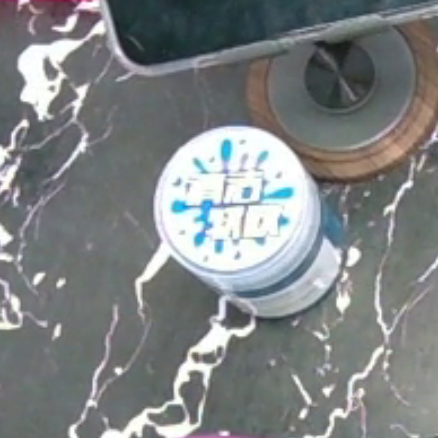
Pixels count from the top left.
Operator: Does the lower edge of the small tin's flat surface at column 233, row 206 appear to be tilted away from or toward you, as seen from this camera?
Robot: toward me
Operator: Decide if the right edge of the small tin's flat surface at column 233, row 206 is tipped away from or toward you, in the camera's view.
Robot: toward me
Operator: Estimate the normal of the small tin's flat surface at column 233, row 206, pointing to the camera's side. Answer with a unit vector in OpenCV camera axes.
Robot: (-0.33, -0.31, -0.89)
